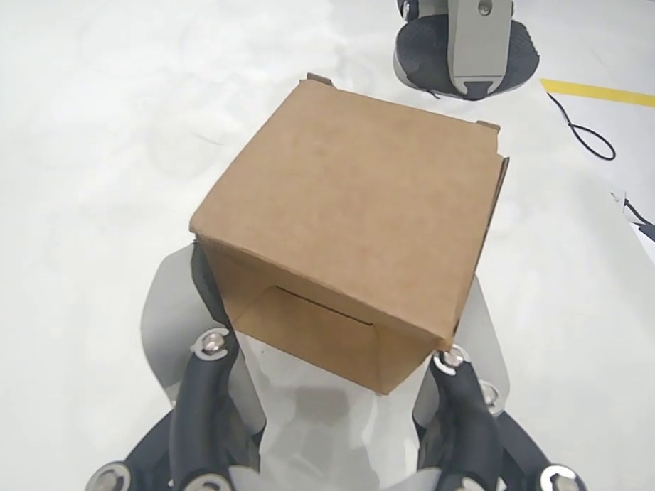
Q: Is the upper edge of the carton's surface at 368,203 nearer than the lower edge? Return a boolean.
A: false
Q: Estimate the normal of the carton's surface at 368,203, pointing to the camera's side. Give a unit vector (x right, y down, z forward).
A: x=0.04, y=-0.53, z=-0.85
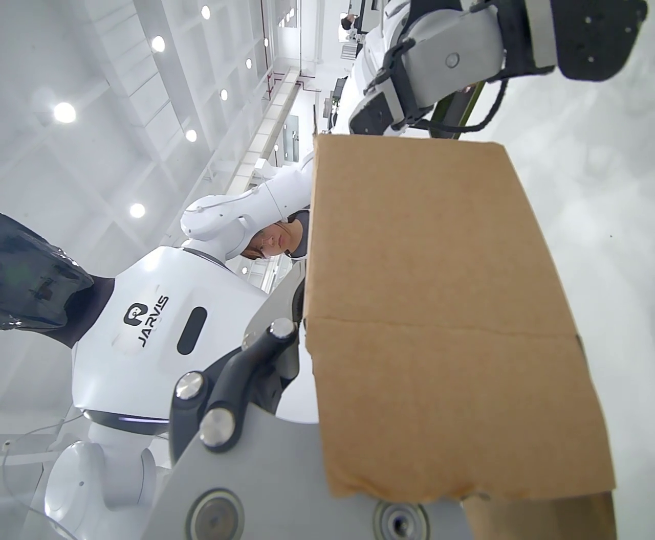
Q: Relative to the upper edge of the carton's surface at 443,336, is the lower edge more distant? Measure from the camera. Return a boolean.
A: false
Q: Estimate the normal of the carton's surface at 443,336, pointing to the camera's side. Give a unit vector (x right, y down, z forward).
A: x=0.00, y=-0.47, z=-0.88
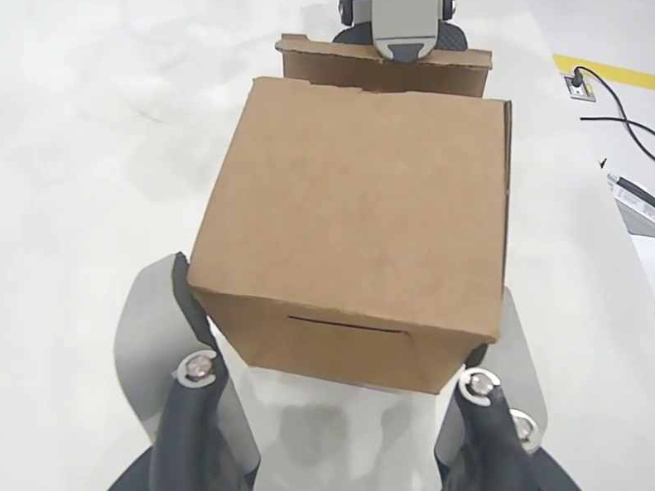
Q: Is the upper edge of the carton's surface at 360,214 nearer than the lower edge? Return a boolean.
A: false
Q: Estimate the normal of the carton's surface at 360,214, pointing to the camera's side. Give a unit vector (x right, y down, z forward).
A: x=-0.08, y=-0.46, z=-0.89
